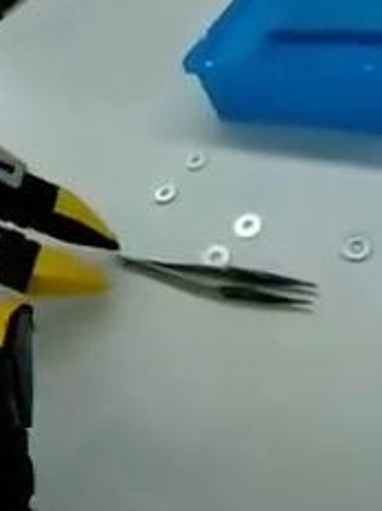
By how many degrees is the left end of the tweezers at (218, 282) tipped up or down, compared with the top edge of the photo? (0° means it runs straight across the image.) 10 degrees up
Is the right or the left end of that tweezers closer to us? The right end
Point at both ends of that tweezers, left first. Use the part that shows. (120, 262) and (316, 295)
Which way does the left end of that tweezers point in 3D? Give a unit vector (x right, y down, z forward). (-0.85, -0.13, 0.51)
